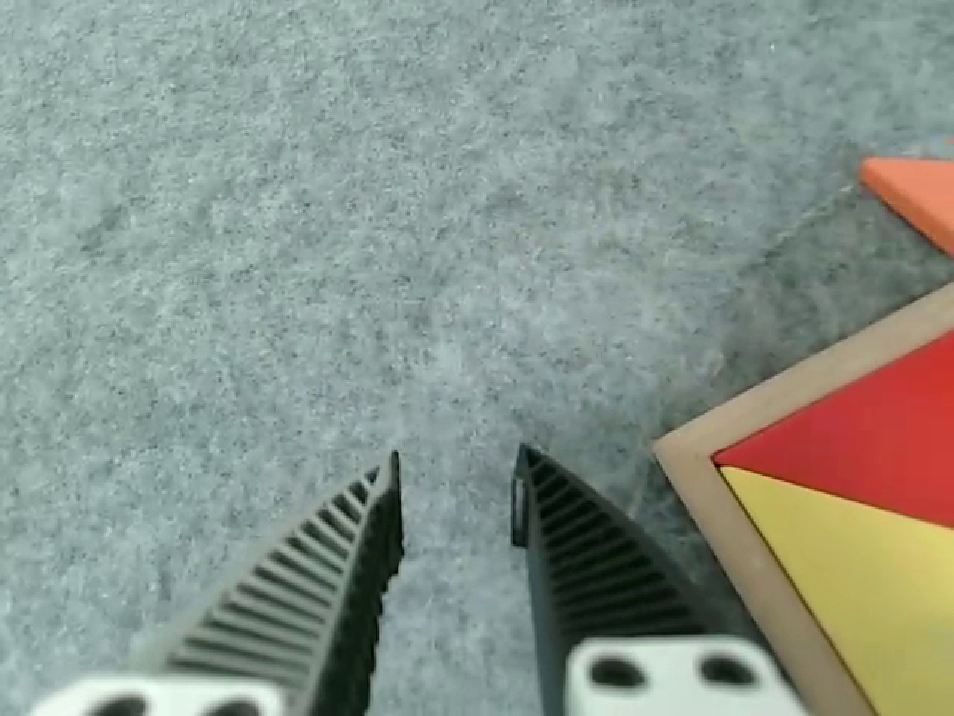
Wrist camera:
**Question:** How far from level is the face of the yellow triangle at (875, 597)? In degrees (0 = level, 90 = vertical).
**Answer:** 4 degrees

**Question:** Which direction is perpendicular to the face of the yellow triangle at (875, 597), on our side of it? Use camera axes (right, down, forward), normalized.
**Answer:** (-0.27, -0.30, -0.92)

